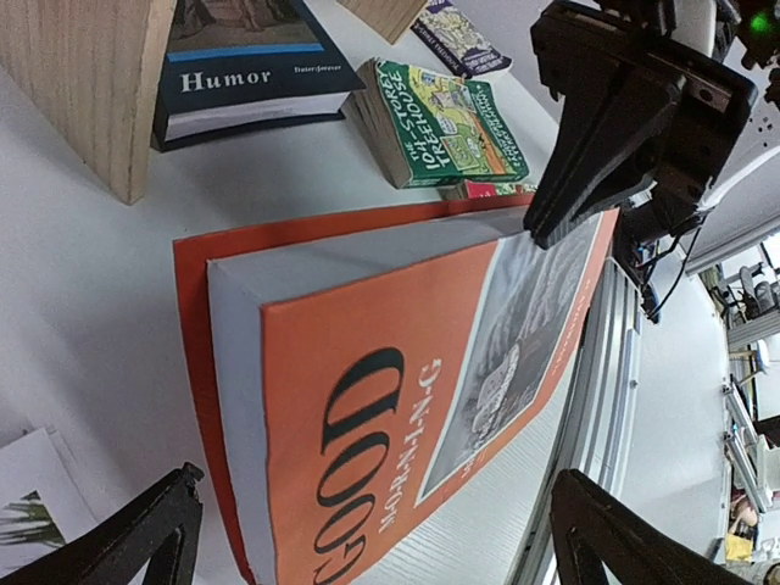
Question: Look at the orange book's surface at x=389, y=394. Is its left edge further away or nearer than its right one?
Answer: Nearer.

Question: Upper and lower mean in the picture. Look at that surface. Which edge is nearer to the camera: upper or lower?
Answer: The upper edge.

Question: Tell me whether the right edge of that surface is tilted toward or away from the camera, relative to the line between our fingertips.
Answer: Away from the camera.

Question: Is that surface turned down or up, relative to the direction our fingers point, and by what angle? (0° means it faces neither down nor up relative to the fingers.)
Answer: 7 deg down.

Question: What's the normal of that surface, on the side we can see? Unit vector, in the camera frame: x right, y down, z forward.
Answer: [0.71, 0.39, -0.59]

